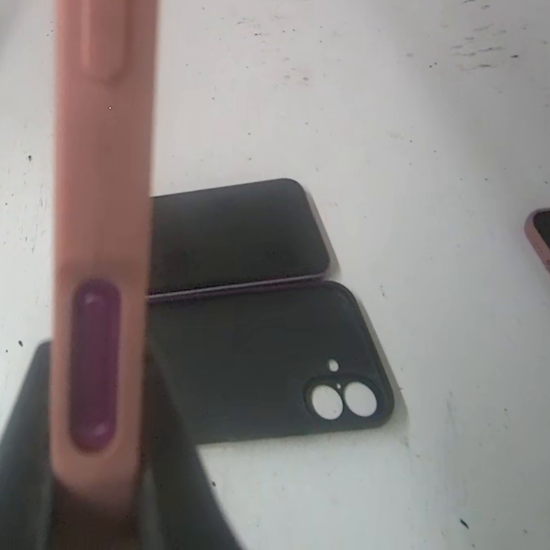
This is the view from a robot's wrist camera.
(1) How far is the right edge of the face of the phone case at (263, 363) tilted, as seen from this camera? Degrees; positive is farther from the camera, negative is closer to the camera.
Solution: 6
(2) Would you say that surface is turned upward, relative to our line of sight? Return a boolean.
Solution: true
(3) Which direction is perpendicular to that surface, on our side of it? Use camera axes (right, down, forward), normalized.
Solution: [0.11, -0.47, -0.87]
